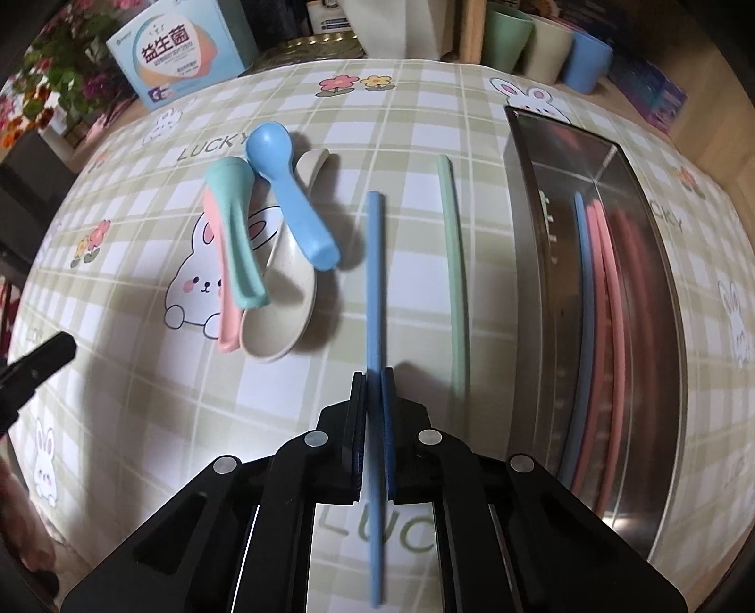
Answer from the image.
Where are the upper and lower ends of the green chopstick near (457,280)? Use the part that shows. (442,154) and (461,406)
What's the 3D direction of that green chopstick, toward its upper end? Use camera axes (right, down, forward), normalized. [0.04, -0.94, 0.34]
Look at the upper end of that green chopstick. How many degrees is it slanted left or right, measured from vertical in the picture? left by 4 degrees
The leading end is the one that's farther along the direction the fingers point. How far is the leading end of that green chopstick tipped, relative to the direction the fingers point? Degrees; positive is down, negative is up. -57
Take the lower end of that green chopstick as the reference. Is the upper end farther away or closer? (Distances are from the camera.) farther away
